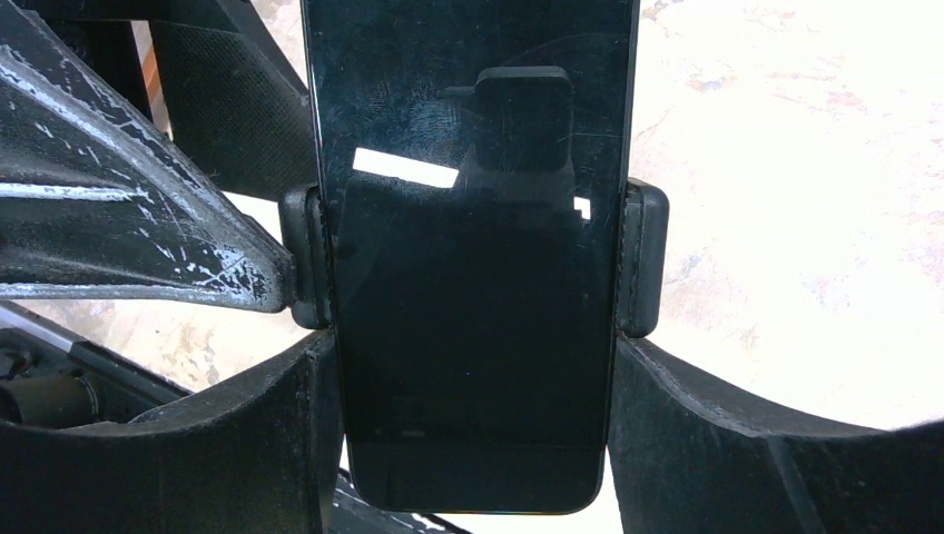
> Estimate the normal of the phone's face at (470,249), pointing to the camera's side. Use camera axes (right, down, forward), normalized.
(-0.03, 0.26, -0.96)
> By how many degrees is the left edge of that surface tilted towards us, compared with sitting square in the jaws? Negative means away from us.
-1
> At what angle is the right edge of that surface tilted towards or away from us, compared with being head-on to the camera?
2° towards us
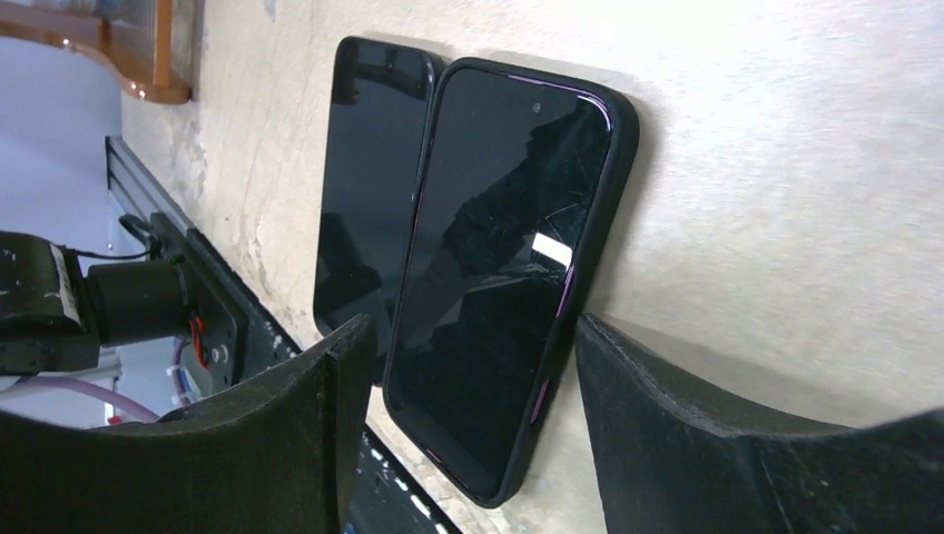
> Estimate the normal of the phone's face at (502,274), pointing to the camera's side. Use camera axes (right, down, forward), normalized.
(-0.68, 0.11, -0.72)
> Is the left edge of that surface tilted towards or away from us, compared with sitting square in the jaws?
away from us
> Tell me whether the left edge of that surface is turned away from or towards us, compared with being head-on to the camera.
away from us
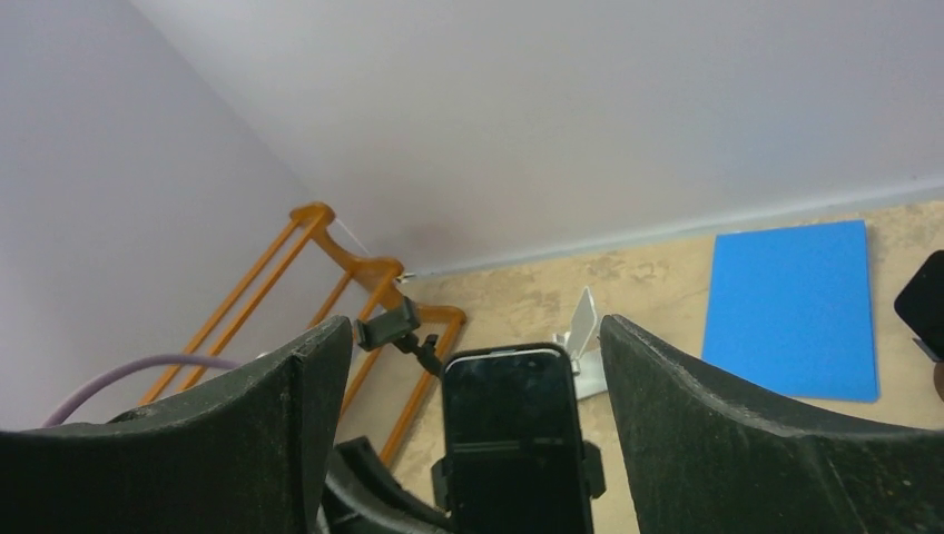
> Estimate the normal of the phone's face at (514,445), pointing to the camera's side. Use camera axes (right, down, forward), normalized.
(-0.23, -0.18, -0.96)
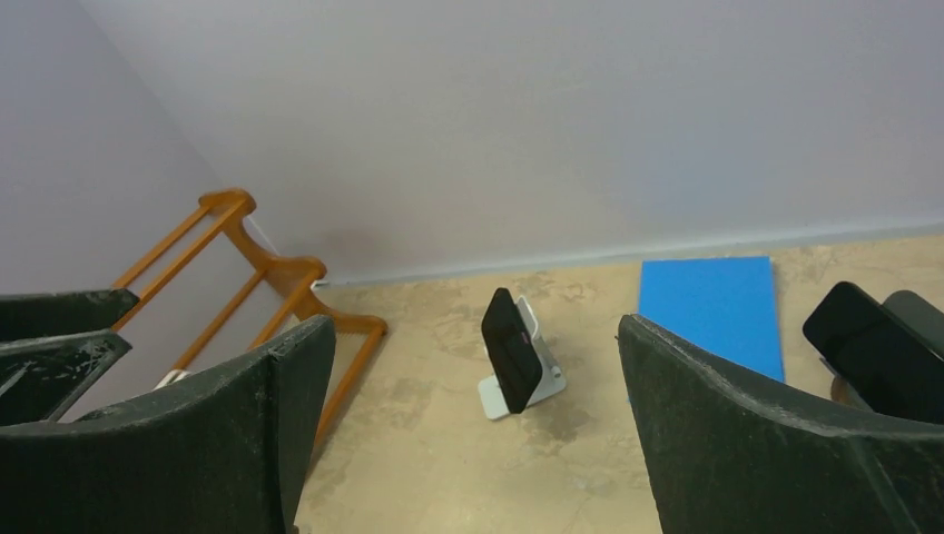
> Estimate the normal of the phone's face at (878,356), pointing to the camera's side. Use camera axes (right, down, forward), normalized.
(-0.98, -0.04, -0.18)
